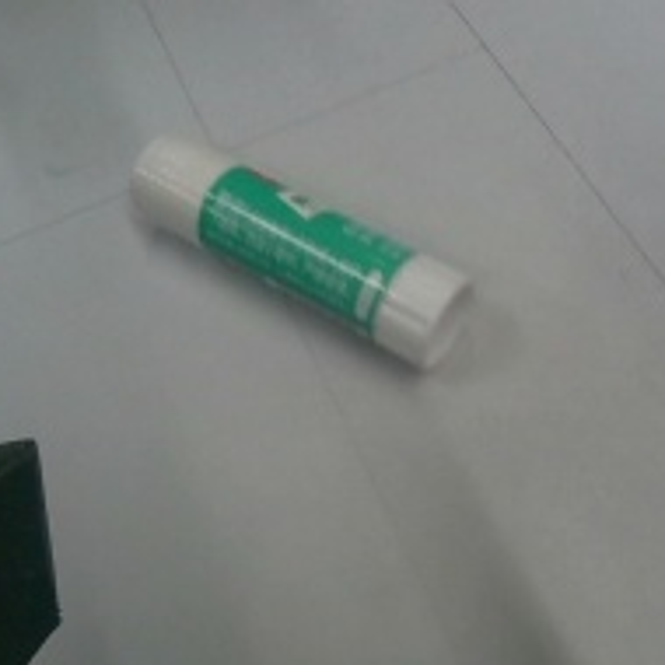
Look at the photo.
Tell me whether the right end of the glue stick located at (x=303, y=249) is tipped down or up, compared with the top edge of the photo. Down.
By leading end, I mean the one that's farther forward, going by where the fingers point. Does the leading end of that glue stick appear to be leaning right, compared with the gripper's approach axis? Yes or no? No.
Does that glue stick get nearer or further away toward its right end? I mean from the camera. Nearer.
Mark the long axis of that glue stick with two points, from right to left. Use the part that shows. (x=459, y=329) and (x=137, y=164)
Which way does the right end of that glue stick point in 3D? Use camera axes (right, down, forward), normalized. [0.81, 0.44, -0.38]
